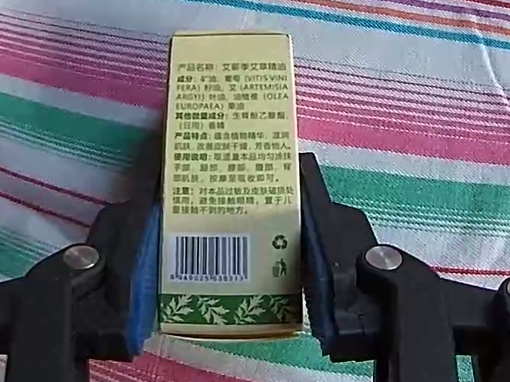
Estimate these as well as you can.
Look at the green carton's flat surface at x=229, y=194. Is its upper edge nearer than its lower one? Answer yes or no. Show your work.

Normal (right, down, forward): (0.00, -0.21, -0.98)
Result: no

